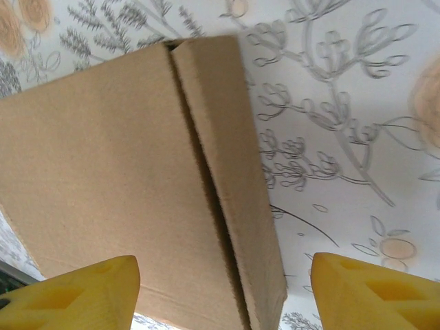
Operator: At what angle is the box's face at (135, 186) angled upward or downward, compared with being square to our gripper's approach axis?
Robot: Down by 1 deg.
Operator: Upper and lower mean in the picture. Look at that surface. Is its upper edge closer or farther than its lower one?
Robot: Closer.
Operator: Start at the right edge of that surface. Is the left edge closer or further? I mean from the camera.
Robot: Further.
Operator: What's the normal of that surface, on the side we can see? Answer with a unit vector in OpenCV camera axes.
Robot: x=-0.46, y=0.40, z=-0.79
